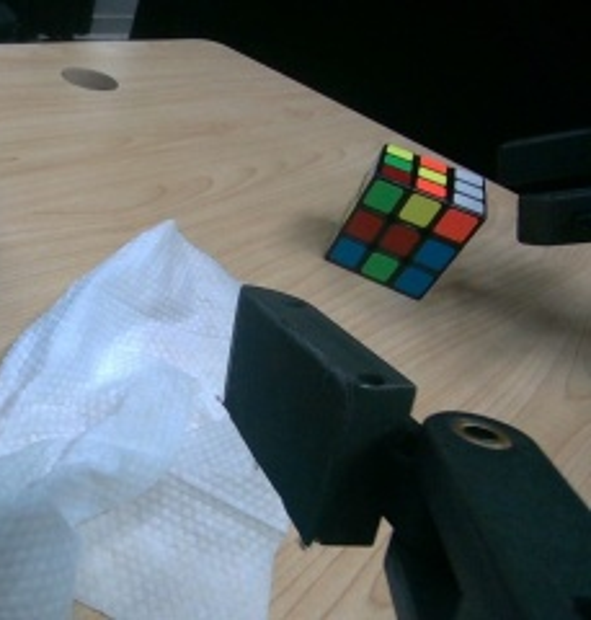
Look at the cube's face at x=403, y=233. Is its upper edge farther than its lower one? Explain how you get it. Normal (right, down, forward): [-0.17, 0.52, -0.83]
Result: No
